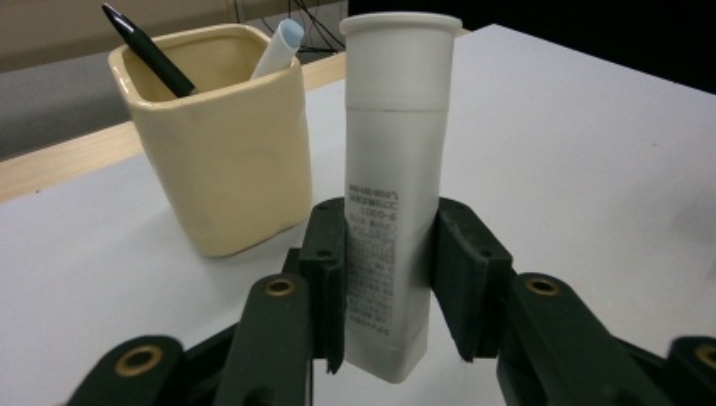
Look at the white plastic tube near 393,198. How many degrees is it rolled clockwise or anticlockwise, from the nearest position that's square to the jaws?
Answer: 1° clockwise
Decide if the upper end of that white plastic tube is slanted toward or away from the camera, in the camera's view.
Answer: toward
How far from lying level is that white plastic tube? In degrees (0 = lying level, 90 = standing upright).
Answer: 60°
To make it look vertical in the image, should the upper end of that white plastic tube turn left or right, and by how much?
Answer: turn it 2° left
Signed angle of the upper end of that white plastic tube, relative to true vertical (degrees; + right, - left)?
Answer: -6
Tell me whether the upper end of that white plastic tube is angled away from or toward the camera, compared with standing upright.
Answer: away
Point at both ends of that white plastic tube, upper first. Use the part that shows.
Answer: 400,12 and 385,382
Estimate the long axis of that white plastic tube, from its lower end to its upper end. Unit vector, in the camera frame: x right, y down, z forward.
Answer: x=0.01, y=-0.97, z=-0.26
